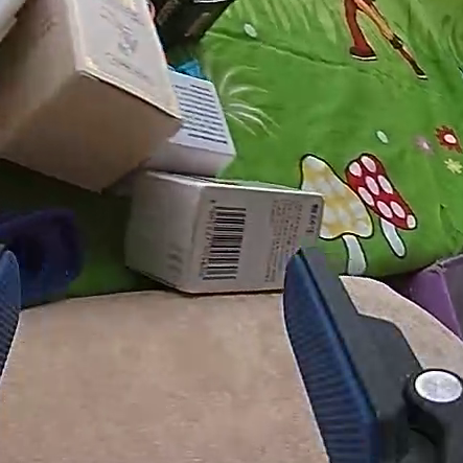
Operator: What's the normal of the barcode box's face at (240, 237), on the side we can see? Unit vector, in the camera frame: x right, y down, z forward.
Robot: (0.69, 0.20, -0.70)
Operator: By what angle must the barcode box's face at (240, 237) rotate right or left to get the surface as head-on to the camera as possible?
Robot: turn it 46 deg left
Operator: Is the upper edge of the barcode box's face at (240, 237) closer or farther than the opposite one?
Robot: closer
